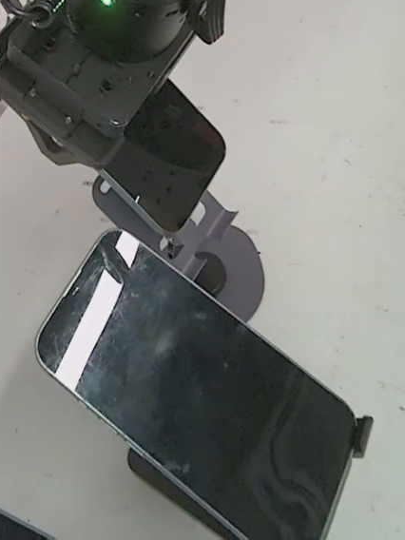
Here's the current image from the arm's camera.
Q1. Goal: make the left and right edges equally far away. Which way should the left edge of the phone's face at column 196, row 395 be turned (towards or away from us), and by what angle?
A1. turn it away from us by 18 deg

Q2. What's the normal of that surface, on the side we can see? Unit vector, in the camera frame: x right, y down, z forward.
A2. (0.32, -0.16, -0.93)

